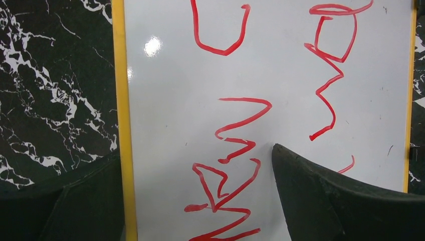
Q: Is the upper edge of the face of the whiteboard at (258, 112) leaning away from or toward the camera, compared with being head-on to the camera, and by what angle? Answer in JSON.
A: {"direction": "toward", "degrees": 1}
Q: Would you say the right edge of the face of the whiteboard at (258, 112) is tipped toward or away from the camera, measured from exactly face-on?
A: Away
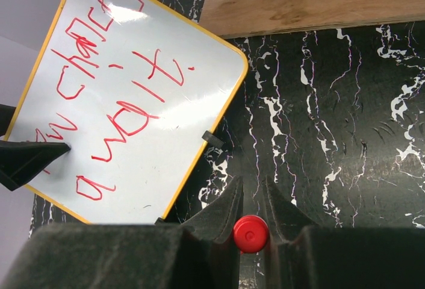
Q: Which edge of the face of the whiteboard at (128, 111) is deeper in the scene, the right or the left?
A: Left
